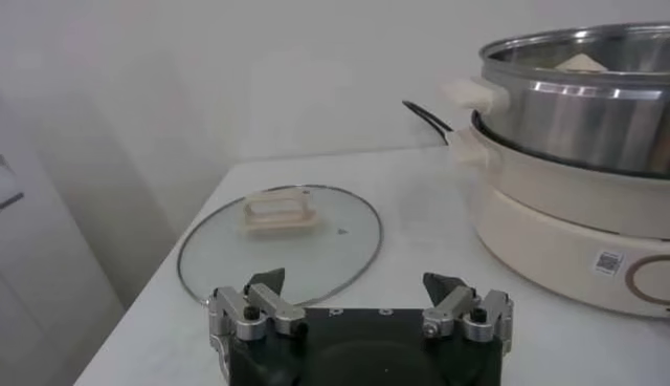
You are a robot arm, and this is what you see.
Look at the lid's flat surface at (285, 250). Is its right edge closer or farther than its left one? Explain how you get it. Normal (right, down, forward): (-0.12, -0.85, -0.51)
Result: closer
